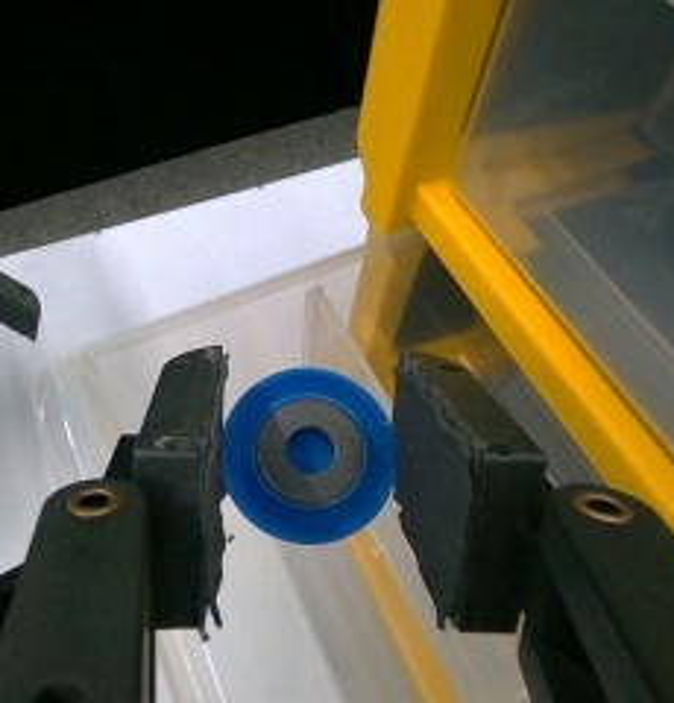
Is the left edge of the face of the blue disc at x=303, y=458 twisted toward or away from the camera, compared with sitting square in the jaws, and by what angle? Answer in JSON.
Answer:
{"direction": "away", "degrees": 4}
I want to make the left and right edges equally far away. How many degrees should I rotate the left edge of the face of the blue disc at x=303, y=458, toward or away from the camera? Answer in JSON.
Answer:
{"turn": "away", "degrees": 2}
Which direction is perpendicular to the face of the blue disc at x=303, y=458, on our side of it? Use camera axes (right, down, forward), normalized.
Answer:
x=0.08, y=-0.20, z=-0.98
